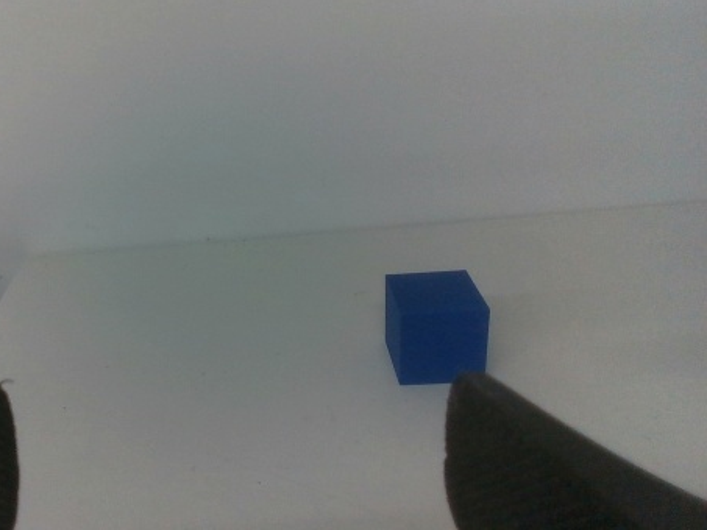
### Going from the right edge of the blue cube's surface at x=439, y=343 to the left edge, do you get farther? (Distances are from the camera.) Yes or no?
no

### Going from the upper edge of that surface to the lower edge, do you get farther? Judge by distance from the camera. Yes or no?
yes

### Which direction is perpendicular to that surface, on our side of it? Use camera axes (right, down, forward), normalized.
[0.14, 0.49, -0.86]

